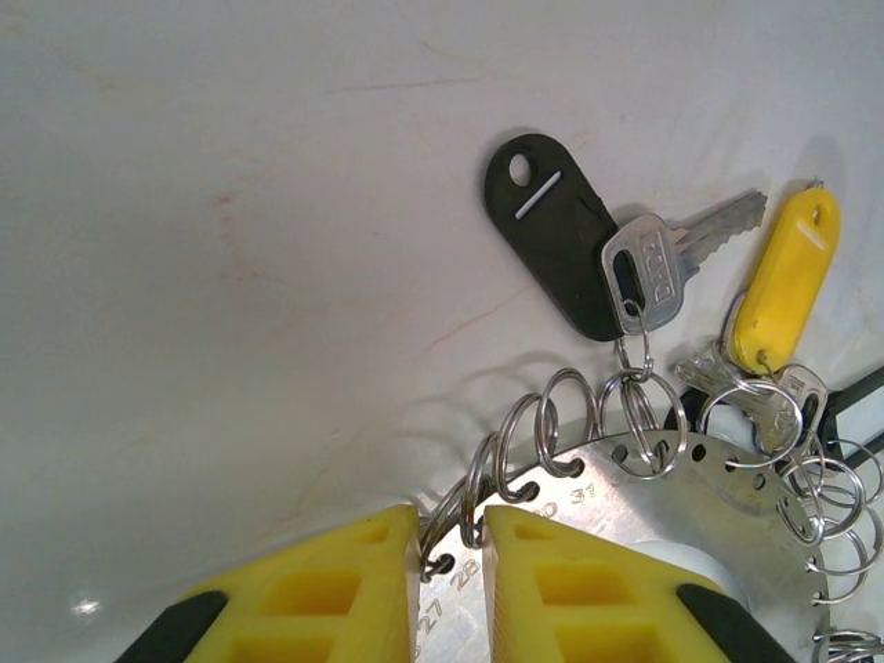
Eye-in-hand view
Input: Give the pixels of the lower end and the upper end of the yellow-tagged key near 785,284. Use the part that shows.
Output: 750,371 and 824,189
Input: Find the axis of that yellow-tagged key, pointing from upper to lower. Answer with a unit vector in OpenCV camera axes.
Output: (-0.41, 0.91, -0.05)
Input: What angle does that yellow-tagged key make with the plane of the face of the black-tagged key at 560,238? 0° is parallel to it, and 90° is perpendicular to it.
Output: 3 degrees
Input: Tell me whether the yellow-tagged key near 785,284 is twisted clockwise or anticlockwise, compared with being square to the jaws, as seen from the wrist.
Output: clockwise
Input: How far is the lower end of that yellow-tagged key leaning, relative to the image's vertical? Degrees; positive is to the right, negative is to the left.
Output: -22
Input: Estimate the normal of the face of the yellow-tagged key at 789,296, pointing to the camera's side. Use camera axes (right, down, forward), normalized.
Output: (0.36, 0.12, -0.92)
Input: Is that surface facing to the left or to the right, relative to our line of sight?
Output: right
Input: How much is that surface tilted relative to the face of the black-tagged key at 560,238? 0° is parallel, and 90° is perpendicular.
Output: 4 degrees
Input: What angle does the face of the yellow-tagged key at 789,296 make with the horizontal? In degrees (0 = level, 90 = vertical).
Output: 0 degrees
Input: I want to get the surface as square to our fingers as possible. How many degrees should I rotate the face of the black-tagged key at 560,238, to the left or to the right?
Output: turn it left by 20 degrees
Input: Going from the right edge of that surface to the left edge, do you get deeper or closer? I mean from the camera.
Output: closer
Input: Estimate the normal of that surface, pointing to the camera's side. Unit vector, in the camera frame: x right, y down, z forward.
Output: (0.31, 0.15, -0.94)
